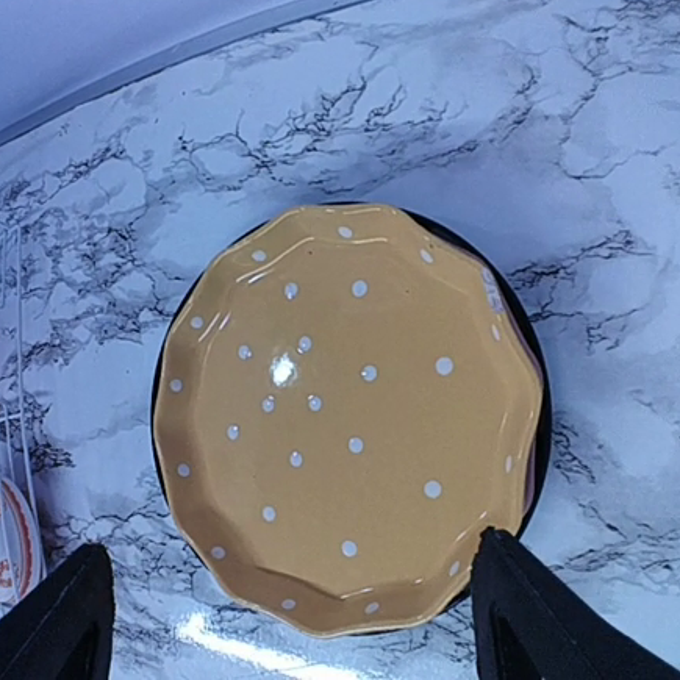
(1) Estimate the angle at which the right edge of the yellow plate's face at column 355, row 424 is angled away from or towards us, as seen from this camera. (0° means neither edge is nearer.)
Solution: 28° towards.
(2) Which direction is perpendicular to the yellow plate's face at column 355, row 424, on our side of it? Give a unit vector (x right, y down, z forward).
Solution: x=-0.49, y=-0.10, z=-0.87
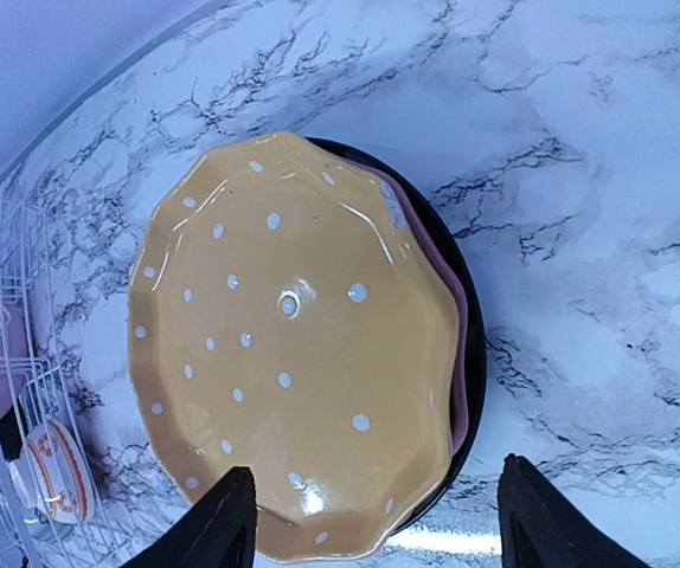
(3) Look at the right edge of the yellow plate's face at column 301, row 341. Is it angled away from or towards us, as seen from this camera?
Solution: Towards.
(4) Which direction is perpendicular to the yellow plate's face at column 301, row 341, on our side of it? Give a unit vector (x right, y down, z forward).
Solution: x=-0.54, y=-0.01, z=-0.84
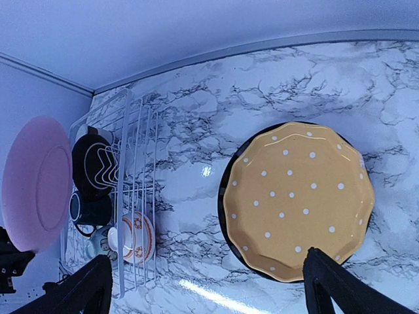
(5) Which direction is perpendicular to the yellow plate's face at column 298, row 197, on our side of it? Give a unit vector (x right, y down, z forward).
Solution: x=-0.63, y=-0.20, z=-0.75
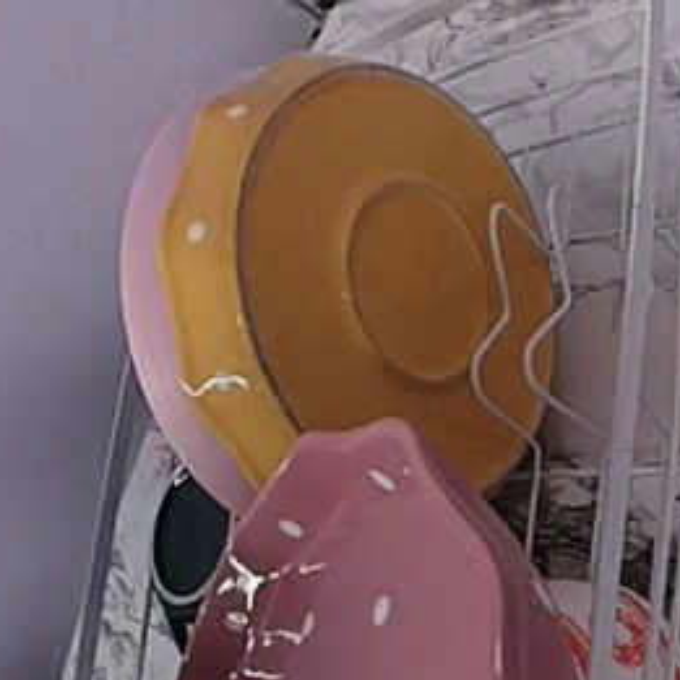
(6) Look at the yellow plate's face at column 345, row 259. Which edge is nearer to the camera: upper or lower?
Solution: Lower.
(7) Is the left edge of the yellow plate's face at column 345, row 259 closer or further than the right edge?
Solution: Closer.
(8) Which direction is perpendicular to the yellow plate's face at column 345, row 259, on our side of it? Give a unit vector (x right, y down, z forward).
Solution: x=0.64, y=-0.16, z=-0.75
